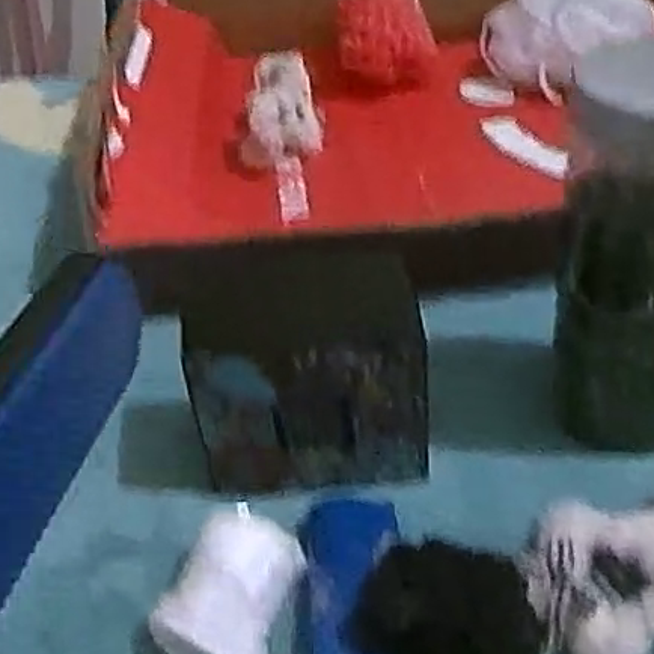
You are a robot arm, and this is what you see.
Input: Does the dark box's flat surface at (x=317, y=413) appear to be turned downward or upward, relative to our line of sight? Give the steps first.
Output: Normal (right, down, forward): [0.09, 0.66, -0.74]
Result: down
